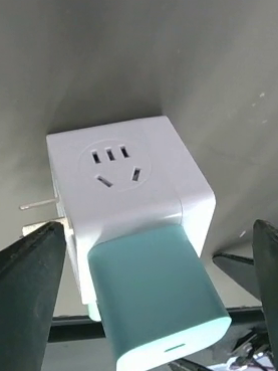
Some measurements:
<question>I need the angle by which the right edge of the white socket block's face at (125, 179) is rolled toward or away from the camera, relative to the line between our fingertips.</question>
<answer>Away by 6°.</answer>
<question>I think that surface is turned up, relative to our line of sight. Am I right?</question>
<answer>Yep.</answer>
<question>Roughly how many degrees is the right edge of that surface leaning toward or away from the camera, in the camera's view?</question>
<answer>Away by 3°.</answer>
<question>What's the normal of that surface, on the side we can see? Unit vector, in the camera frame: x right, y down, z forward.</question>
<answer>x=0.06, y=-0.67, z=-0.74</answer>
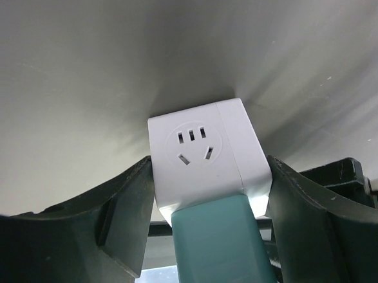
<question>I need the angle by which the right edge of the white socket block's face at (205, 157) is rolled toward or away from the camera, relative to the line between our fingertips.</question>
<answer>Toward by 3°.</answer>
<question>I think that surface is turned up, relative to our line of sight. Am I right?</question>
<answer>Yep.</answer>
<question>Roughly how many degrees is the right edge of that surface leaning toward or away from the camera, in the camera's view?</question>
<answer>Toward by 6°.</answer>
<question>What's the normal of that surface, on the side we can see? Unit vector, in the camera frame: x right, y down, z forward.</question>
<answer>x=-0.14, y=-0.55, z=-0.83</answer>
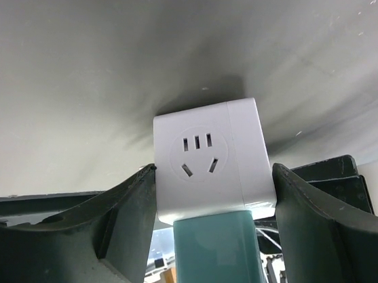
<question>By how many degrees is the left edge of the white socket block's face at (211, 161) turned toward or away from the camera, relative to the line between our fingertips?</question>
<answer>Away by 3°.</answer>
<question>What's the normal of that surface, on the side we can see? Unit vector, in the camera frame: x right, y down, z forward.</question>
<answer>x=-0.15, y=-0.42, z=-0.89</answer>
